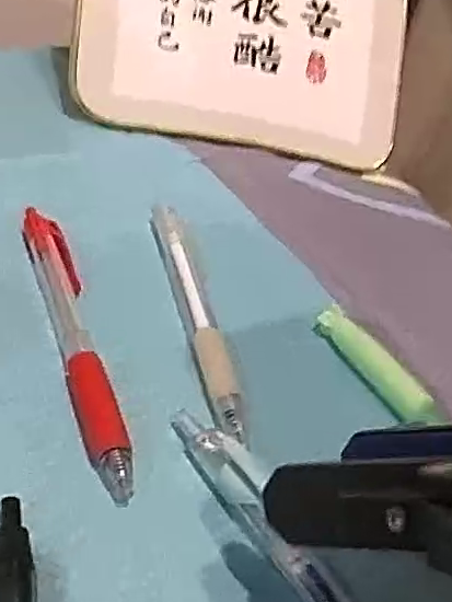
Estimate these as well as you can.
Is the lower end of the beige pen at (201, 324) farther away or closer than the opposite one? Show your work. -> Ends: lower (237, 447); upper (160, 204)
Axis, upper to lower (right, down, forward): (0.22, 0.62, -0.75)
Result: closer
